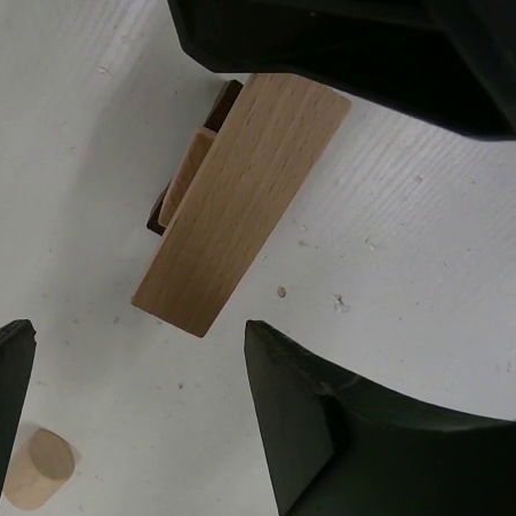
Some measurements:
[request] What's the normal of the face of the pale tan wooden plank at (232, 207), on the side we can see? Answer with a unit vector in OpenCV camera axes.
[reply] (0.12, 0.33, -0.94)
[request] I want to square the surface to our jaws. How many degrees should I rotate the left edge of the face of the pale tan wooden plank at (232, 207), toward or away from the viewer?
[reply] Turn it 5 deg toward the viewer
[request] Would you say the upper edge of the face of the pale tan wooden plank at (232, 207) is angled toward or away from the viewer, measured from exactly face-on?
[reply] Toward the viewer
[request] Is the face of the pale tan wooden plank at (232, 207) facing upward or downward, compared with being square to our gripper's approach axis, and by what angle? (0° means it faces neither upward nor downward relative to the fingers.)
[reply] 29 deg upward
